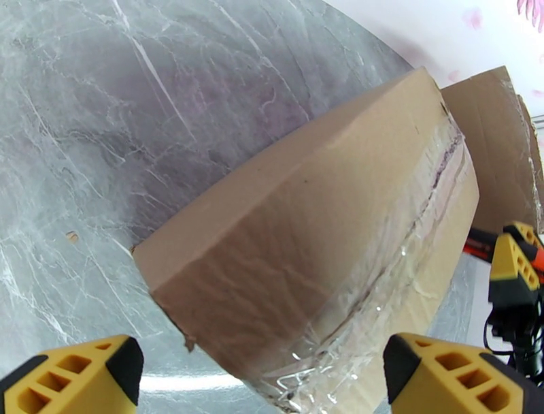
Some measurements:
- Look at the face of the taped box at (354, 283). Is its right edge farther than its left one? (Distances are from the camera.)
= yes
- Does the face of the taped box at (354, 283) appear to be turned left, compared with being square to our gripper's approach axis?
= no
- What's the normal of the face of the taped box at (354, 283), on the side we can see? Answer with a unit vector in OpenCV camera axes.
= (0.41, -0.05, -0.91)
